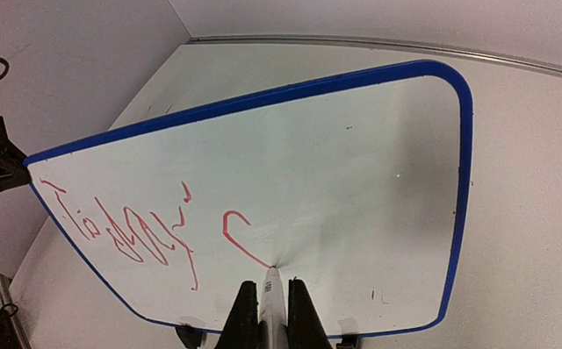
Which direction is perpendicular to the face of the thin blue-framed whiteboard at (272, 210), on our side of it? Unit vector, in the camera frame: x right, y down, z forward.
[-0.17, 0.59, -0.79]
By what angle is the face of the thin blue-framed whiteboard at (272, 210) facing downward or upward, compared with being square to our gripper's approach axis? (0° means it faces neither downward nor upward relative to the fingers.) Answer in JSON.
{"direction": "down", "degrees": 4}
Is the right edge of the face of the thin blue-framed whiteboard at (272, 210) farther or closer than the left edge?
Closer.
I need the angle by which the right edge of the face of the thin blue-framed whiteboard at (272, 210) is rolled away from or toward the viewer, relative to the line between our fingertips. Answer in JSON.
{"direction": "toward", "degrees": 11}
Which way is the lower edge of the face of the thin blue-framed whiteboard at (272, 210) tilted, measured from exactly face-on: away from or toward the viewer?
Away.
